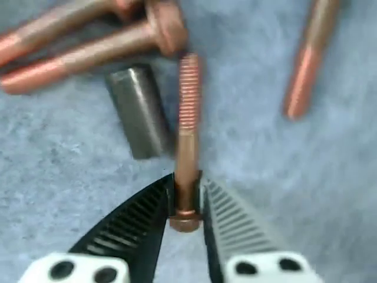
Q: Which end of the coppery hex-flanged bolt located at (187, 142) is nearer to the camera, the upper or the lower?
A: upper
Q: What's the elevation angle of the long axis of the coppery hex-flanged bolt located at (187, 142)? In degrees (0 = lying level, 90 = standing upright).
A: 2°
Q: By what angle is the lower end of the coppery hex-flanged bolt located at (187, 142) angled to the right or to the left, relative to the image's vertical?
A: left by 2°
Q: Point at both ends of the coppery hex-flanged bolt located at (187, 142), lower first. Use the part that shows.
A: (185, 232) and (190, 53)
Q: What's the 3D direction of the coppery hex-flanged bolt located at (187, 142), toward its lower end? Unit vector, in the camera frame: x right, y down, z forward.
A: x=-0.03, y=0.90, z=0.43
